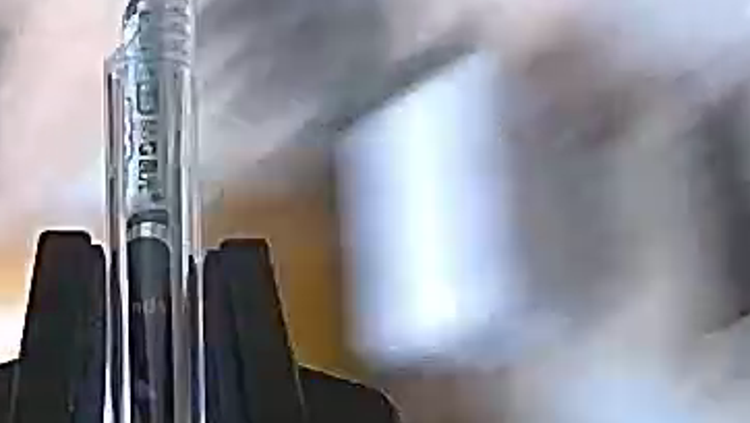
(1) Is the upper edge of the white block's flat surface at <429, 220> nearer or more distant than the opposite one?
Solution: more distant
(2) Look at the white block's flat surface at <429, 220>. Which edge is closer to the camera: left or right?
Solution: right
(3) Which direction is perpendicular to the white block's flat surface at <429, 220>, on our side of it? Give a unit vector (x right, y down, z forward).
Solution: [-0.70, -0.12, -0.71]
